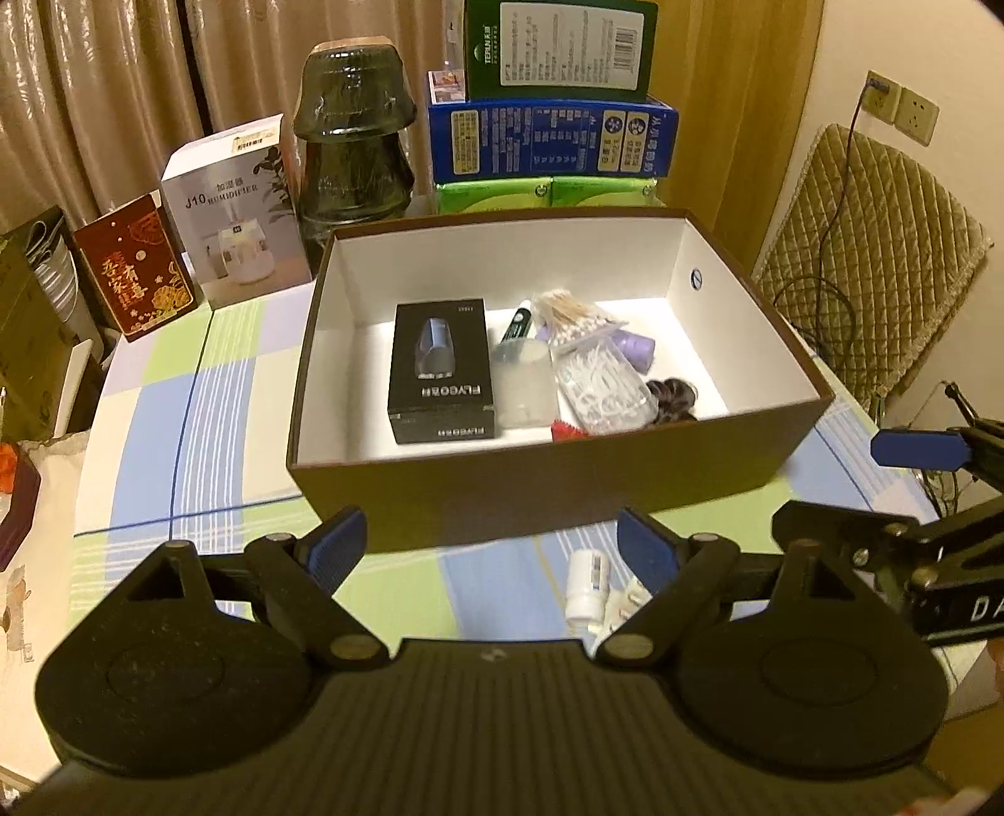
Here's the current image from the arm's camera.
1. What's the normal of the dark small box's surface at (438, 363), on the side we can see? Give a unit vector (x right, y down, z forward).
(0.02, -0.62, -0.79)
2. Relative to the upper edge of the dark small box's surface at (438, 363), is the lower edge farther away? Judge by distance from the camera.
no
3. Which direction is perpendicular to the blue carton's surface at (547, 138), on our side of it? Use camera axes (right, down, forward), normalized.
(0.15, 0.77, -0.61)
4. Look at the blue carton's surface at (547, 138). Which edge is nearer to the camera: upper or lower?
upper
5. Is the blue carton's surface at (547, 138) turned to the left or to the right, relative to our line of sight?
right
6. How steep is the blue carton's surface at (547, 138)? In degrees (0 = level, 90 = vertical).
90°
